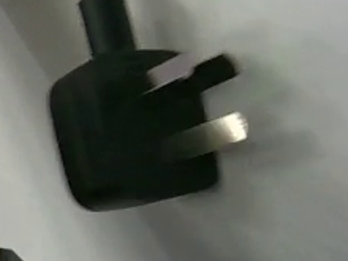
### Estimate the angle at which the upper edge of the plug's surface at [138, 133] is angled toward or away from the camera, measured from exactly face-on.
Away by 6 degrees.

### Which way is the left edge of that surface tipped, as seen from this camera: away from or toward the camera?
Toward.

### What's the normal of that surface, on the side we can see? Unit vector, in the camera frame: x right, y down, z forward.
[0.46, -0.09, -0.88]

